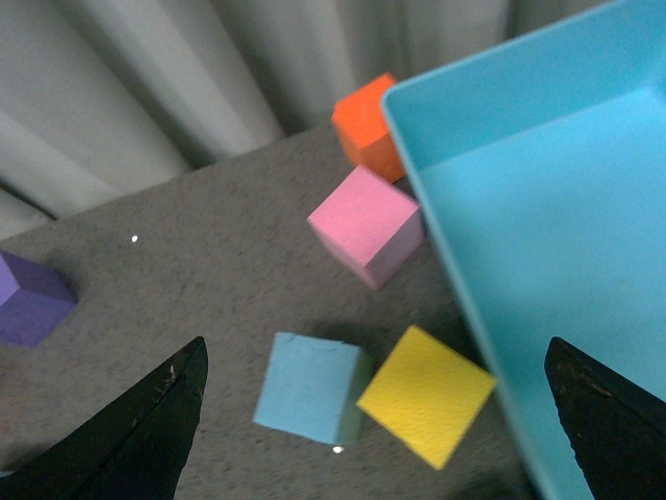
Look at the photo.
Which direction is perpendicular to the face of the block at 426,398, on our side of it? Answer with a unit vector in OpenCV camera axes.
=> [-0.25, -0.41, -0.88]
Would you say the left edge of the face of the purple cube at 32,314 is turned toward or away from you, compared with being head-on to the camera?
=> Toward.
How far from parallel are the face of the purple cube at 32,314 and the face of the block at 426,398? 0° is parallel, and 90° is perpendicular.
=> 89°.
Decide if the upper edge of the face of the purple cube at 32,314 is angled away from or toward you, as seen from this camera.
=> Toward.
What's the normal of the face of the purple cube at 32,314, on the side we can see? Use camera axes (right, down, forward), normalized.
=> [0.70, 0.56, -0.44]
